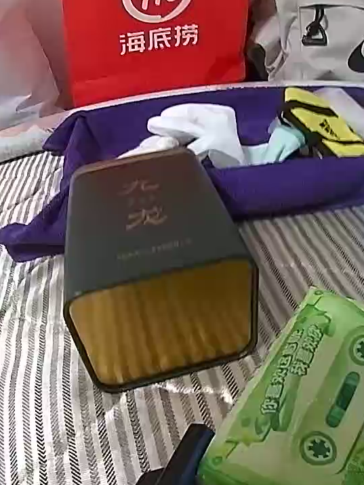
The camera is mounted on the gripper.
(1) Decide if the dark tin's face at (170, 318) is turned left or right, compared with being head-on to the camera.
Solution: Right.
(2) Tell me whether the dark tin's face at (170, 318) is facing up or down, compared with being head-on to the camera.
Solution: Down.
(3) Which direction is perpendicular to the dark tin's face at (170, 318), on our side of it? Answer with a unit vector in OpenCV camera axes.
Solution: (0.20, 0.55, -0.81)
